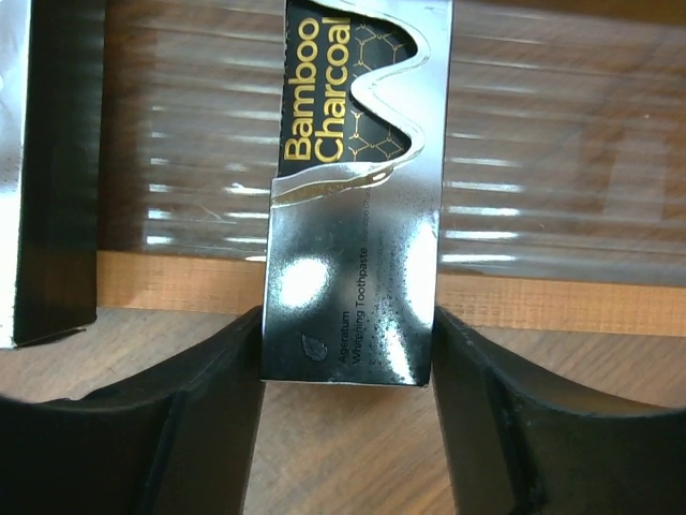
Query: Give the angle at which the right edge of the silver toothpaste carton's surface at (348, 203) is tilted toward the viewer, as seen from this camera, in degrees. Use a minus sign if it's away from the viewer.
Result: 0
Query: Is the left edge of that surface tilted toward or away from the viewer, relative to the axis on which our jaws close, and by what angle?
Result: Toward by 1 degree
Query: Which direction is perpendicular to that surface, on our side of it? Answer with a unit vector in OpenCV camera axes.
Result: (-0.01, -0.04, -1.00)
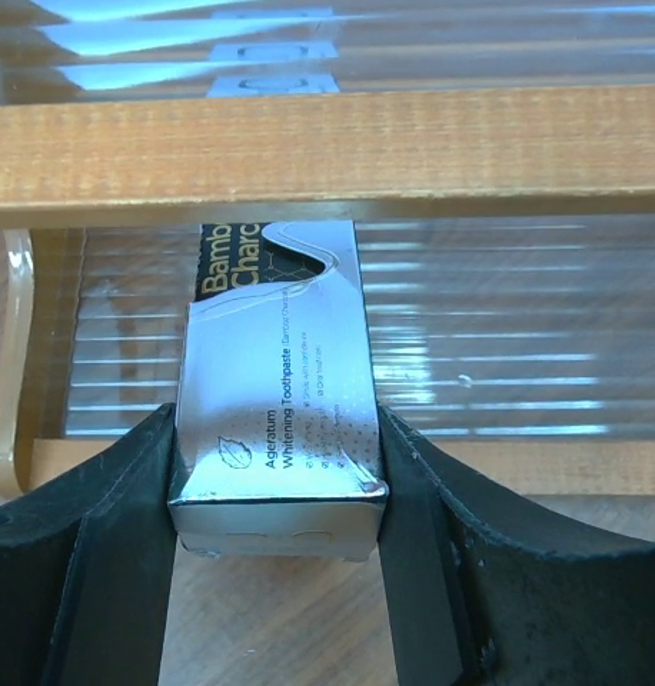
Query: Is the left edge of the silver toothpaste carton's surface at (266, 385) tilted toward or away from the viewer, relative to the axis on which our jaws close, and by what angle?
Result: Toward by 1 degree
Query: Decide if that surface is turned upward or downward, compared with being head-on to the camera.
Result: Up
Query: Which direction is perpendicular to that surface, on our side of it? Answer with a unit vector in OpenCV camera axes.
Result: (0.08, -0.54, -0.84)
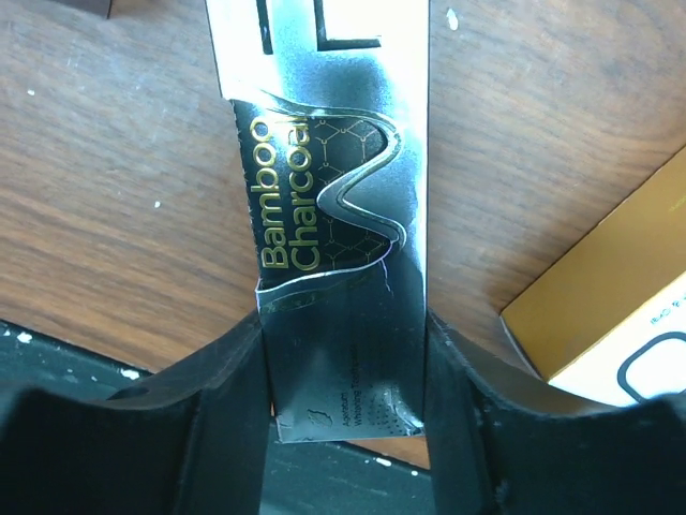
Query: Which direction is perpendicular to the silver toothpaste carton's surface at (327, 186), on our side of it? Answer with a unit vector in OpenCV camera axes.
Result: (0.00, 0.32, -0.95)
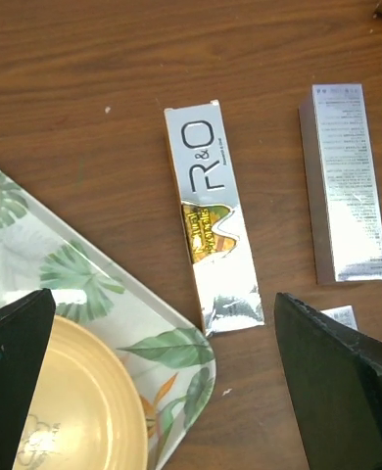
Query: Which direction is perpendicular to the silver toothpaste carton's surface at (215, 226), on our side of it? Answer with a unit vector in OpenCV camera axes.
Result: (0.00, -0.20, -0.98)
